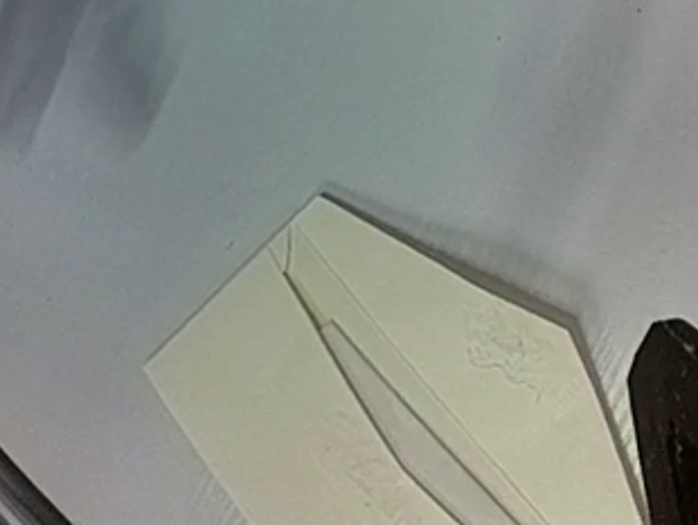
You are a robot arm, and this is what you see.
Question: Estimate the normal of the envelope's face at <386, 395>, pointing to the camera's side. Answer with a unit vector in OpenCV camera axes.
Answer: x=-0.45, y=0.04, z=-0.89

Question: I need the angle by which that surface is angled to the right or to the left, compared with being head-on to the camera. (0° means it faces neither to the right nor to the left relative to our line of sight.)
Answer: Left by 24°

